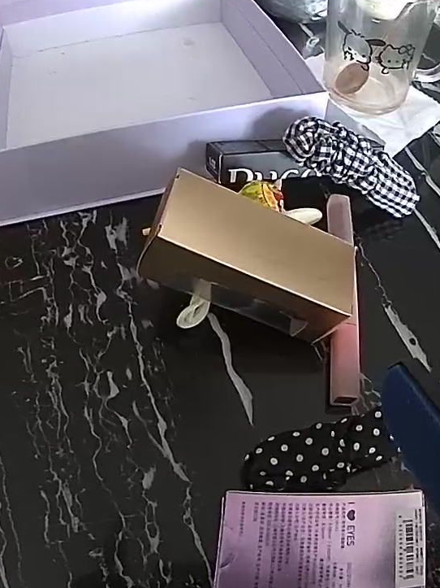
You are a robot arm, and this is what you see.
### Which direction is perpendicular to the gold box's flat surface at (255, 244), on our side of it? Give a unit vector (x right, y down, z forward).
[0.38, -0.43, -0.82]

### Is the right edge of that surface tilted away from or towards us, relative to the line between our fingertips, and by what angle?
17° away from us

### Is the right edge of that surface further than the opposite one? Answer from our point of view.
yes

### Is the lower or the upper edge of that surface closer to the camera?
the lower edge

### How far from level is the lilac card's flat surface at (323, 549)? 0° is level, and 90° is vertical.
1°

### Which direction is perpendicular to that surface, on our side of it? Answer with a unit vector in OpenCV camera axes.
[0.02, -0.53, -0.85]

